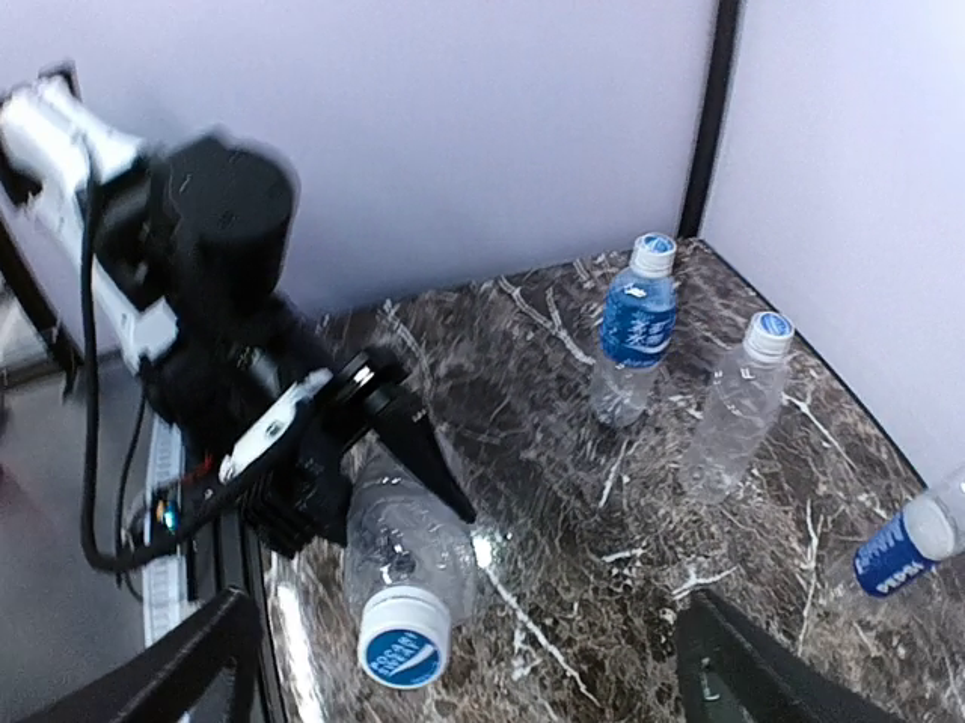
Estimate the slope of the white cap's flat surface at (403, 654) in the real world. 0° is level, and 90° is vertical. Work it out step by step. Normal (right, down, forward): (0.07, 0.10, -0.99)
Up: (-0.01, -0.69, -0.72)
Result: 50°.
